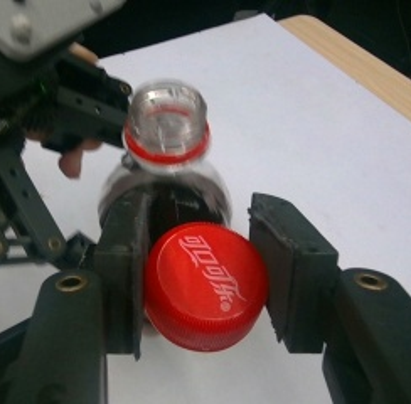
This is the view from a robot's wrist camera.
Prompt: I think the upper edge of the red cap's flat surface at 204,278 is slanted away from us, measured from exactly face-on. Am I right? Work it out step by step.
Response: Normal (right, down, forward): x=0.14, y=-0.61, z=-0.78
Result: Yes.

